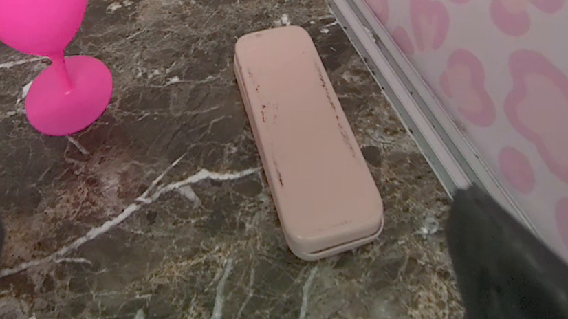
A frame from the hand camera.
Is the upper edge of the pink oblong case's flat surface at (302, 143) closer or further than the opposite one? Further.
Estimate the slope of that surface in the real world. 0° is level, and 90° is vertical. 2 deg.
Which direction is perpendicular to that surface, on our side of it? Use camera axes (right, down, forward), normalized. (0.05, -0.44, -0.90)
